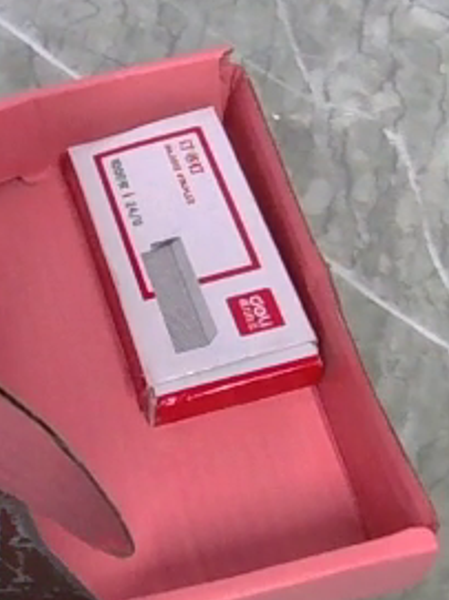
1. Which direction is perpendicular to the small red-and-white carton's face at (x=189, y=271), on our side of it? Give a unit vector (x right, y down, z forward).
(0.08, -0.44, -0.89)
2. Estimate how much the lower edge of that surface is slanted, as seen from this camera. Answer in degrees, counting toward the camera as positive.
28
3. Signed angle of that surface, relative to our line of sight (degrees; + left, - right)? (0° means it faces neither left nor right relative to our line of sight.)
-3
